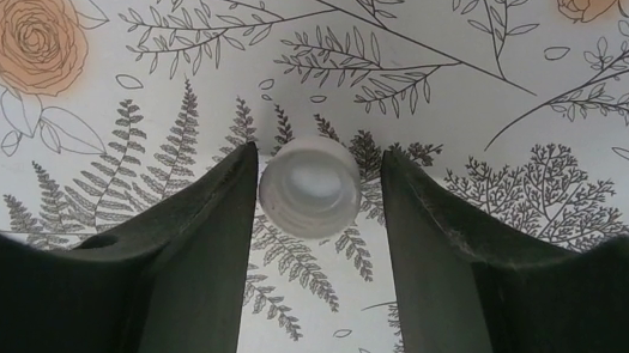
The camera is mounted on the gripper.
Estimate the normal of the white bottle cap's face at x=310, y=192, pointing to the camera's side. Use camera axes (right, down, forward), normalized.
[-0.08, 0.30, -0.95]
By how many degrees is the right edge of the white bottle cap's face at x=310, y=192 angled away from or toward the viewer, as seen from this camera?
Toward by 5 degrees.
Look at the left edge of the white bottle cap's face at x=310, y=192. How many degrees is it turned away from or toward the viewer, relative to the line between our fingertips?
Away by 3 degrees.
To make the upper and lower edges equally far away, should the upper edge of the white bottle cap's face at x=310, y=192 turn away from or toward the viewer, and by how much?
Turn it away from the viewer by 19 degrees.
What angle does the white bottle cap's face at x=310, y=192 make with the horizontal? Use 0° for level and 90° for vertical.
7 degrees.
